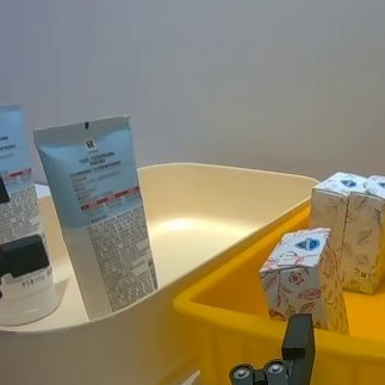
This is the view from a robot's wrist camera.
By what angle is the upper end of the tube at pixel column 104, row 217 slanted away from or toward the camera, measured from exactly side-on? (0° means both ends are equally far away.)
Toward by 7°
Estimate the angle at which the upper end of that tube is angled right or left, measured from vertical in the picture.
Left by 13°
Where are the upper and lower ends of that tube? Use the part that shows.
column 82, row 119 and column 126, row 310
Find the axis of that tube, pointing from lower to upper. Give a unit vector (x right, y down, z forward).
x=-0.16, y=-0.98, z=-0.09
